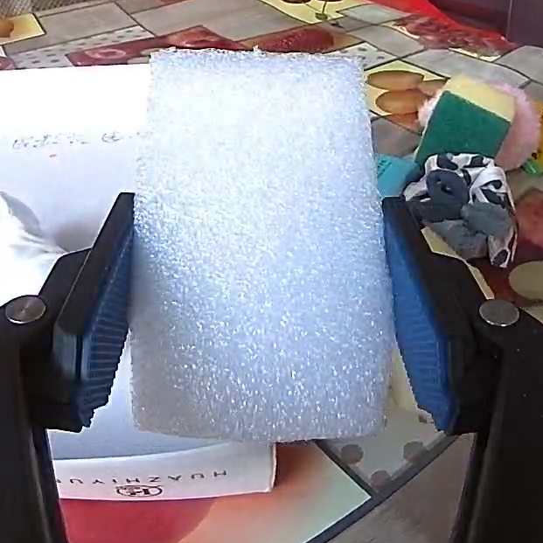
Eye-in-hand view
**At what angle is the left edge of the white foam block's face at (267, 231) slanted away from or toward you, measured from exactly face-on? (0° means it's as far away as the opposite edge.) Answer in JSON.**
{"direction": "toward", "degrees": 3}

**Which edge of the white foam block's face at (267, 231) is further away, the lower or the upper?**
Upper

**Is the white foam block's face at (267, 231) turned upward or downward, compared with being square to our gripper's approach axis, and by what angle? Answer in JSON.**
{"direction": "up", "degrees": 44}

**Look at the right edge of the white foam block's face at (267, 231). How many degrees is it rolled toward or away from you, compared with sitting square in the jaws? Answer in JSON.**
{"direction": "away", "degrees": 1}

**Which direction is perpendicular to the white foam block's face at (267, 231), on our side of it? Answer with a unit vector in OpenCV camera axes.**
(0.05, -0.15, -0.99)

